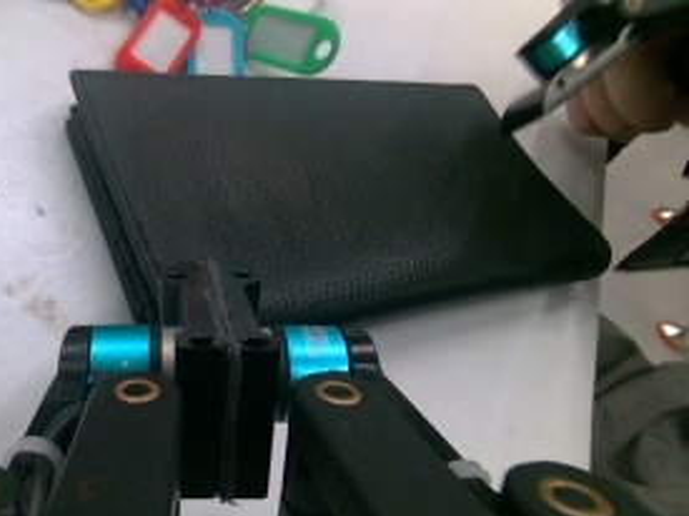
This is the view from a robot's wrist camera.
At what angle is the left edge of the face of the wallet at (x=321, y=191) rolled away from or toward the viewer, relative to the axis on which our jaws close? Toward by 16 degrees.
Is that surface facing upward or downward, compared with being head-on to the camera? Up.
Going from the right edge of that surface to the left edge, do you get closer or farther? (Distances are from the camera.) Closer.
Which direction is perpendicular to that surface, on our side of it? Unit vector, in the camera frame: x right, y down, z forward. x=0.52, y=-0.54, z=-0.66
